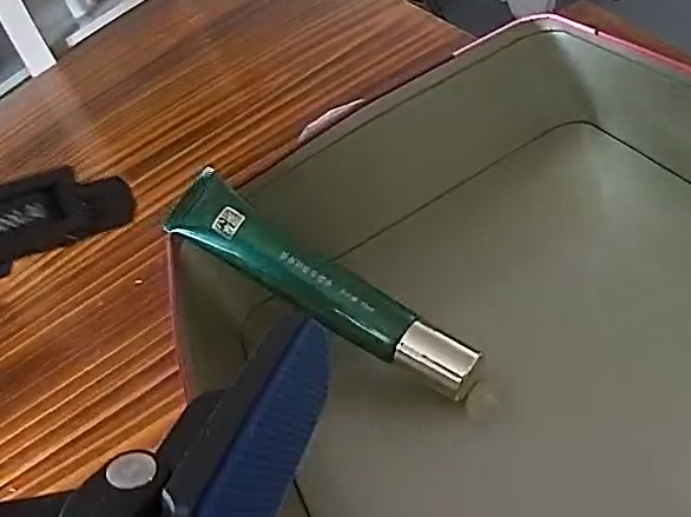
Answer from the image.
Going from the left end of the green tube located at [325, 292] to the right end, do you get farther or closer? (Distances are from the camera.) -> Closer
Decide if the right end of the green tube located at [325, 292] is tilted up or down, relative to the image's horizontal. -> Down
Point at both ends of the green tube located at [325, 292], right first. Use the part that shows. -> [476, 381] and [180, 194]
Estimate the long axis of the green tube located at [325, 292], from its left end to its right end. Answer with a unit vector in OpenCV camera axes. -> (0.80, 0.48, -0.37)
